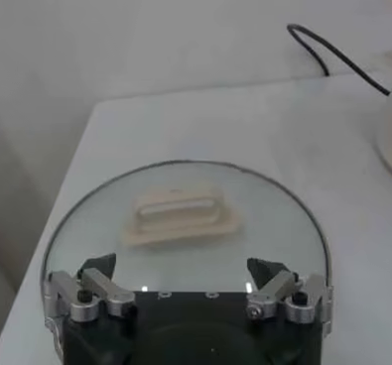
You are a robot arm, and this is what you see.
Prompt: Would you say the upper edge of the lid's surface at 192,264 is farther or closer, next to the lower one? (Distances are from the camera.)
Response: Farther.

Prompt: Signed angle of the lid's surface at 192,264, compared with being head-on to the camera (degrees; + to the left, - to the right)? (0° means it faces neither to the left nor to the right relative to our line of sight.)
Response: 3

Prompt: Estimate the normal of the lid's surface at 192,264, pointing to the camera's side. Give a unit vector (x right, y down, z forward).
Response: [-0.04, -0.77, -0.64]

